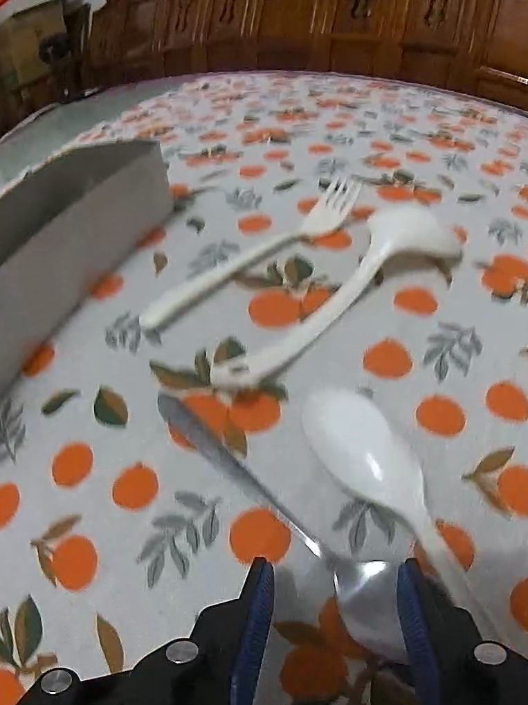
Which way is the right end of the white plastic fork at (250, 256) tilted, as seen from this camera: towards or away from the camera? away
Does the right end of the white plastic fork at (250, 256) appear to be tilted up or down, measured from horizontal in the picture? up
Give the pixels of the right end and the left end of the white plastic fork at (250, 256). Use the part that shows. (367, 198) and (140, 325)
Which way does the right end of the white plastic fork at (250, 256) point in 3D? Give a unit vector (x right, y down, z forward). (0.74, -0.54, 0.39)
